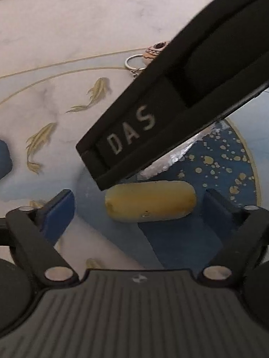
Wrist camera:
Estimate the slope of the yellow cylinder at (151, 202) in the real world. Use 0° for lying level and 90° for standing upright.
1°.
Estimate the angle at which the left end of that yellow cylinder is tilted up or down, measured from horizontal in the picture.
6° down.
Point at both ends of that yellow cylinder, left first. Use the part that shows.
(104, 205) and (197, 196)
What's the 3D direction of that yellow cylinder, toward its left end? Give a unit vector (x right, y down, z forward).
[-0.99, 0.09, 0.04]
